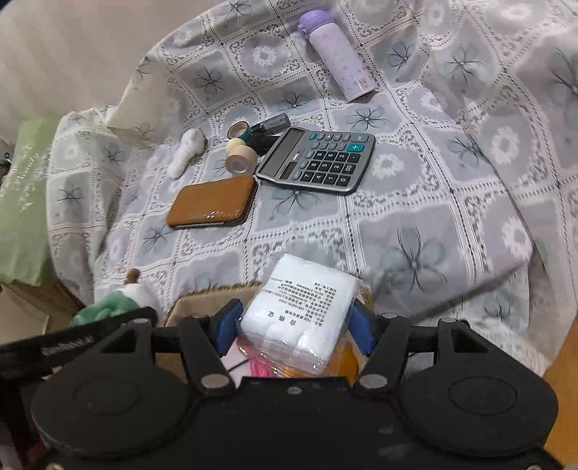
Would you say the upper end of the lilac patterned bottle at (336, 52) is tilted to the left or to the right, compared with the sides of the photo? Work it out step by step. Ends: upper (307, 12); lower (362, 95)
Result: Left
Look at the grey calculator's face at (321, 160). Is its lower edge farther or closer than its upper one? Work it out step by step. Normal (right, down, forward): x=-0.34, y=-0.54, z=-0.77
Result: Closer
